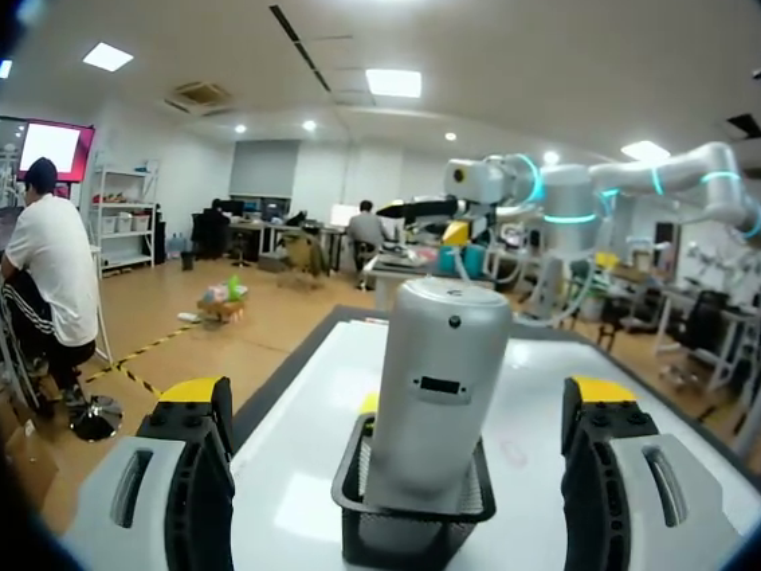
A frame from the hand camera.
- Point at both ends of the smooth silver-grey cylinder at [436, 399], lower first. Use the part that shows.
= [402, 512] and [461, 282]
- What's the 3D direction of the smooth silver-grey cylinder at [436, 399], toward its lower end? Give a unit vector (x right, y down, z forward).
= (-0.14, 0.97, 0.19)
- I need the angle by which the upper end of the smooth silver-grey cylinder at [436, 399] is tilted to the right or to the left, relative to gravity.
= right by 1°
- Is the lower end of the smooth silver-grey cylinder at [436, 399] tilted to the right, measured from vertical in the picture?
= no
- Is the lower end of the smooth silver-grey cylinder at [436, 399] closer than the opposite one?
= no
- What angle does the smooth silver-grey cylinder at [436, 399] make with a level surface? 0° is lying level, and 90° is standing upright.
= 88°
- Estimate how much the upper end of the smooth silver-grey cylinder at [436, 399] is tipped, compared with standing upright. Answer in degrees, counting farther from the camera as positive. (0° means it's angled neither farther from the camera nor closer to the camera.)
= 2
